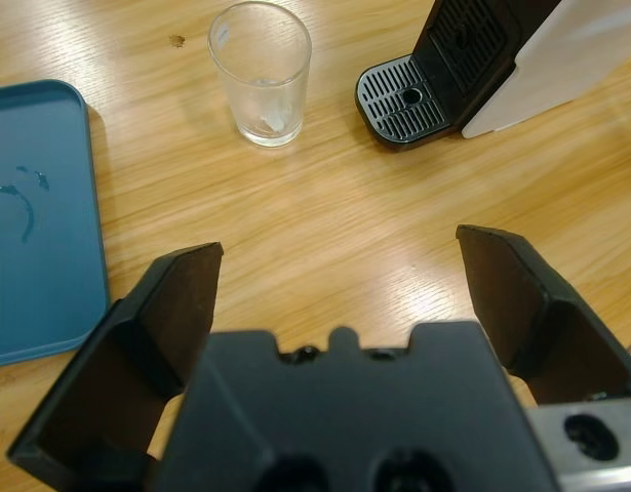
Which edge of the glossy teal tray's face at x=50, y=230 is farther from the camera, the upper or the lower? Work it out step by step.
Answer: Normal (right, down, forward): (0.08, -0.21, -0.97)
Result: Upper.
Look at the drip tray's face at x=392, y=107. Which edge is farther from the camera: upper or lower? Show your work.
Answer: Normal (right, down, forward): (0.07, -0.22, -0.97)
Result: Upper.
